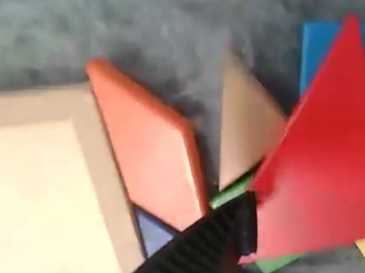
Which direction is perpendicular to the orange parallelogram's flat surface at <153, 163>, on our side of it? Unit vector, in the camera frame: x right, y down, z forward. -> (-0.32, 0.42, -0.85)
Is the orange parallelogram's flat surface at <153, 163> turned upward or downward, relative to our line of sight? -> downward
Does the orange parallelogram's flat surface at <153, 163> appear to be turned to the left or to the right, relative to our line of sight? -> to the left
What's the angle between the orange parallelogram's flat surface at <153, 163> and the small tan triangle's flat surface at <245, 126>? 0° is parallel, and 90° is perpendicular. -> 8 degrees
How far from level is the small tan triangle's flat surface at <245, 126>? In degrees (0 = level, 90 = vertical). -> 8 degrees
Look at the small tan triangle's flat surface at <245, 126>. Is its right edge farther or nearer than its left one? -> nearer
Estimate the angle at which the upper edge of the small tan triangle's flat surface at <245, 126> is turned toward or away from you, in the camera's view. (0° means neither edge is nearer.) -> toward me by 18 degrees
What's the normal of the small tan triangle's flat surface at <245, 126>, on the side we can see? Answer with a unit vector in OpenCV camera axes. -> (-0.43, 0.33, -0.84)
